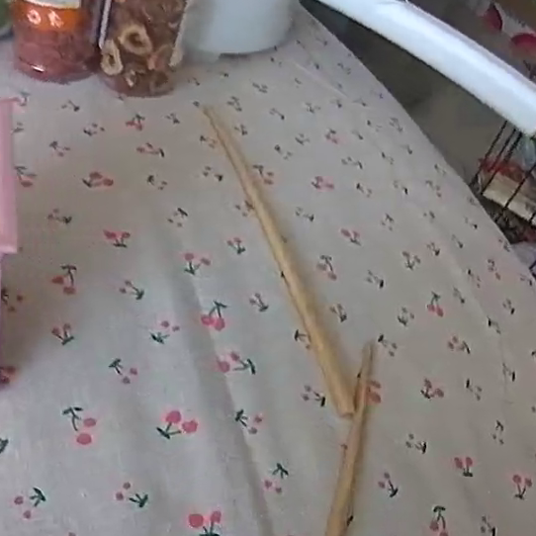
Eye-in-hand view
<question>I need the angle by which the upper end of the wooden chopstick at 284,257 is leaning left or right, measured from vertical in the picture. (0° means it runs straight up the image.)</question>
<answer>24° left</answer>
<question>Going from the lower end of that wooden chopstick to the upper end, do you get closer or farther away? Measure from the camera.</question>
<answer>farther away</answer>
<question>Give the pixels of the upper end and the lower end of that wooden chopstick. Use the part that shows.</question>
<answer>206,103 and 347,417</answer>
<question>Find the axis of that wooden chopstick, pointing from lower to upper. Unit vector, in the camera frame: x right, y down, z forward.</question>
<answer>(-0.31, -0.76, 0.56)</answer>
